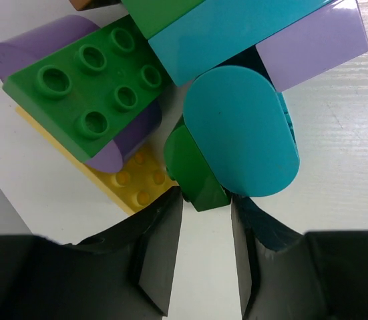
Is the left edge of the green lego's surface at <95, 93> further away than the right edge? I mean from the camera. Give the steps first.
Normal (right, down, forward): [0.59, -0.15, -0.79]
Result: Nope.
